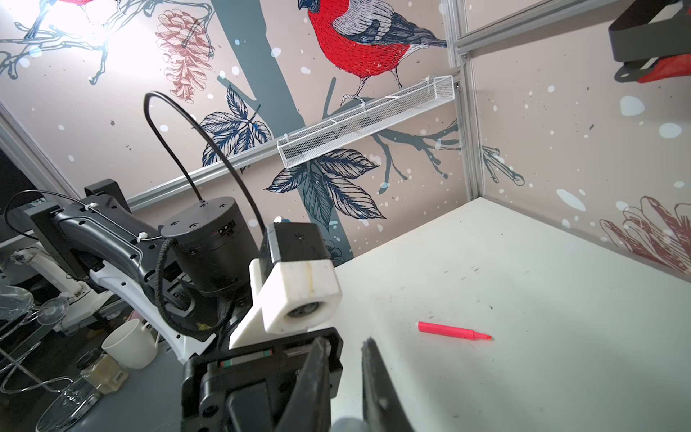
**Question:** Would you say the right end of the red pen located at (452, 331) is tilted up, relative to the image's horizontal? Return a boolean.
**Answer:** false

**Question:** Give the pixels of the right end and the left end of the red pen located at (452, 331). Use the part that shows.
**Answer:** (492, 338) and (417, 326)

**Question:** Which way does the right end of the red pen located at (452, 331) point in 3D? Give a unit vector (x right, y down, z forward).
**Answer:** x=0.87, y=-0.05, z=-0.48

